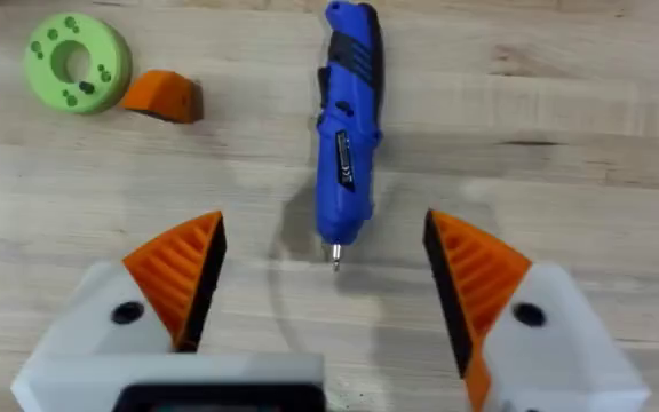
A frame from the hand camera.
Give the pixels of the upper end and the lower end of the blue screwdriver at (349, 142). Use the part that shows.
(360, 2) and (339, 270)

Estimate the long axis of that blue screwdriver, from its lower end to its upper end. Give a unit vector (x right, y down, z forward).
[0.08, -1.00, -0.03]

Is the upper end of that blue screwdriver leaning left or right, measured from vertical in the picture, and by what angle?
Right by 4°.

